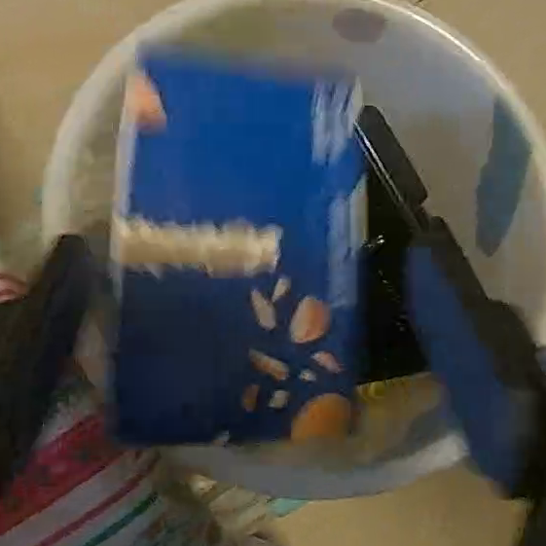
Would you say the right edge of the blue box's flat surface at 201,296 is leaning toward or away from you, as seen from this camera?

Away from me.

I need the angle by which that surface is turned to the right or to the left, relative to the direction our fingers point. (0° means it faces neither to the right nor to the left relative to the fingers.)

16° to the right.

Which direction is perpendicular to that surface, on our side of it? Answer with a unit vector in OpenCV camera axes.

(0.28, -0.01, -0.96)

